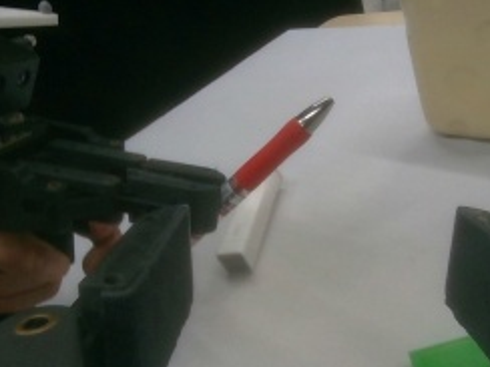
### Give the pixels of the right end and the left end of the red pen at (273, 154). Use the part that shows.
(332, 99) and (215, 208)

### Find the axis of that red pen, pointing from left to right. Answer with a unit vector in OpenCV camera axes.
x=0.71, y=-0.67, z=-0.24

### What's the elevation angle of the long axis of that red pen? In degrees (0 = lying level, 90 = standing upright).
21 deg

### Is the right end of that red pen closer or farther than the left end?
closer

